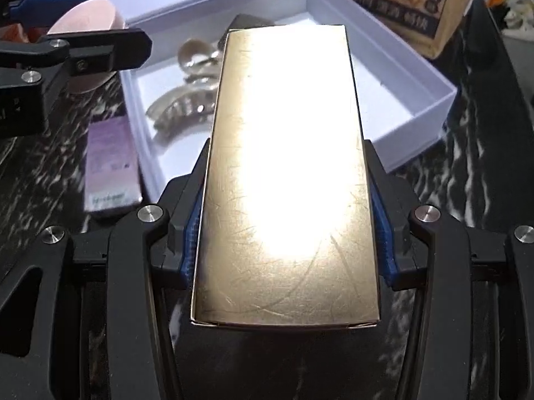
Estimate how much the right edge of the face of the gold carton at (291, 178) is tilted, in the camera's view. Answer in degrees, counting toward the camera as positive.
1
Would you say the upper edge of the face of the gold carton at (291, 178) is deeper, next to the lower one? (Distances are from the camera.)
yes
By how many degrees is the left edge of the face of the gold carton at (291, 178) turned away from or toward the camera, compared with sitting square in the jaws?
away by 1 degree
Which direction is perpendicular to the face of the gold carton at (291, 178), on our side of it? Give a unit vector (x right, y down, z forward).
[-0.08, -0.28, -0.96]
